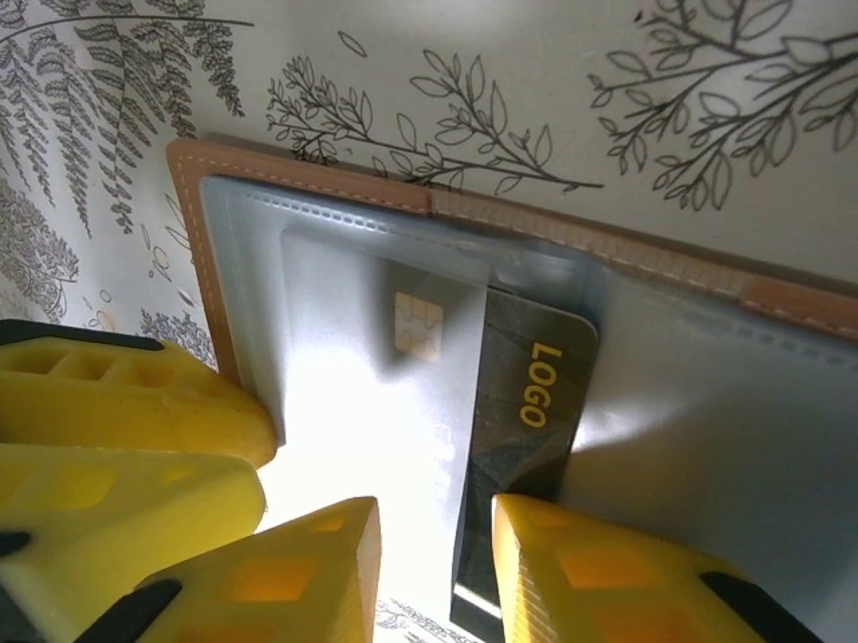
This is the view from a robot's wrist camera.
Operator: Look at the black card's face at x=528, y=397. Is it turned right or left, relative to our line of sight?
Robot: left
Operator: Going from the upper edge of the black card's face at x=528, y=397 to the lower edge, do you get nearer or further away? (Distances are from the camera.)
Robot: further away
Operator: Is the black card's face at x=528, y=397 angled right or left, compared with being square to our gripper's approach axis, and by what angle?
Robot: left by 32°
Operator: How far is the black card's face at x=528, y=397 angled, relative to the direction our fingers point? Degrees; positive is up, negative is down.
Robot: -4
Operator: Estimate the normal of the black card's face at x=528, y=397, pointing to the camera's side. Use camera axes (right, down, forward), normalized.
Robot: [-0.53, 0.41, -0.74]
